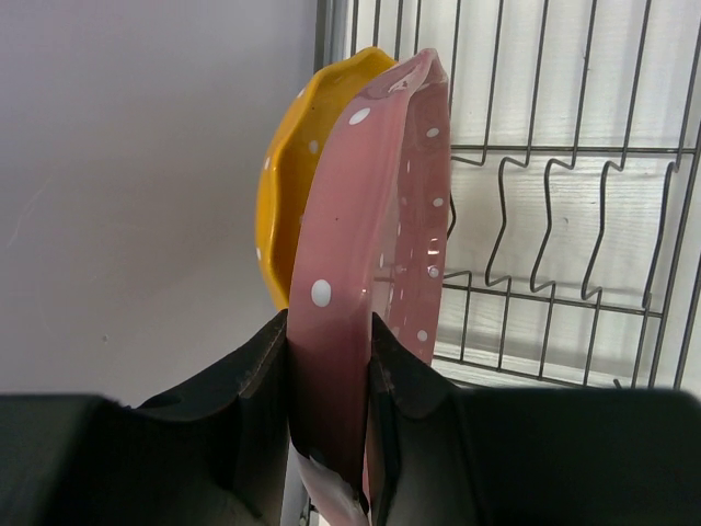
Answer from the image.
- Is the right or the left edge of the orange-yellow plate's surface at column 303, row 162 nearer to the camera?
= left
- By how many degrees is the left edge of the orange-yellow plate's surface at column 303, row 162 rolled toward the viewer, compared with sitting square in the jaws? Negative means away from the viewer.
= 48
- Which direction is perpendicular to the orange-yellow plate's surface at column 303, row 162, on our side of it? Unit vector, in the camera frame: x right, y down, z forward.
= (0.75, 0.18, -0.64)
